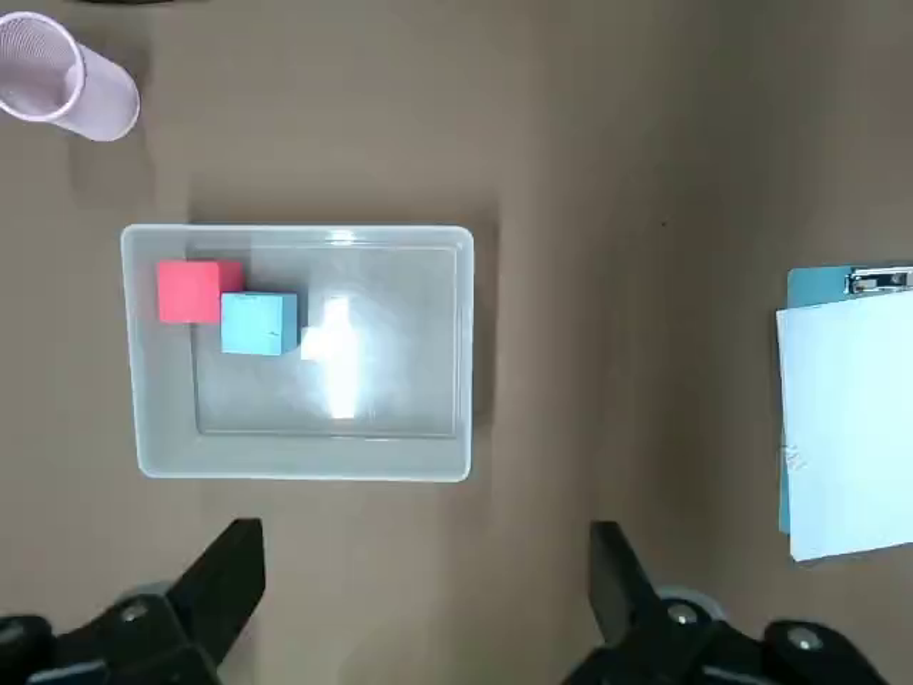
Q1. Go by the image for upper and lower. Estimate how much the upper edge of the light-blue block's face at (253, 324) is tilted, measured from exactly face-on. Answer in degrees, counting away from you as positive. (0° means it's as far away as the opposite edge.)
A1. -6

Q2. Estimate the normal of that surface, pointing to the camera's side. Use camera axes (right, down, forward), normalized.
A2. (0.03, 0.13, -0.99)

